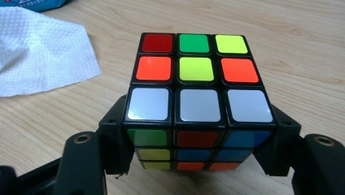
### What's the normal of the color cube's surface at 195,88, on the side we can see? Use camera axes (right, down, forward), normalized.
[0.02, -0.56, -0.83]

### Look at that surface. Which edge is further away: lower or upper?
The upper edge.

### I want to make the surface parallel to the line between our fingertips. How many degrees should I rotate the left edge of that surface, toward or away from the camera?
0 degrees.

